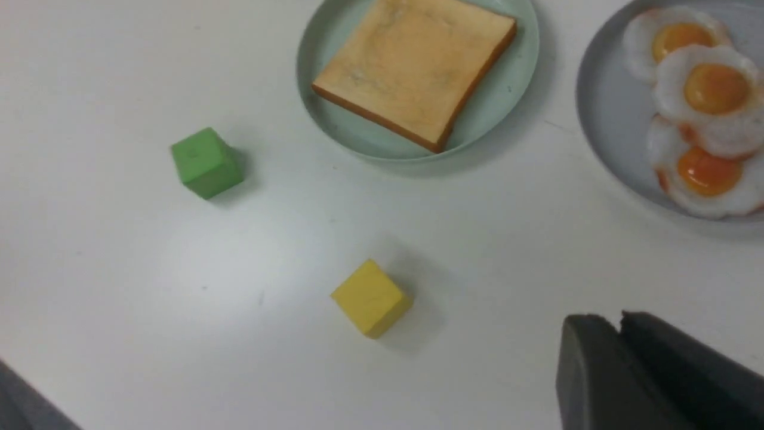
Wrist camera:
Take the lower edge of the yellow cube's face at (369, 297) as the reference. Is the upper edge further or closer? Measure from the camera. Further
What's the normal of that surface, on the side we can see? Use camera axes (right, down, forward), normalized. [-0.22, -0.35, -0.91]
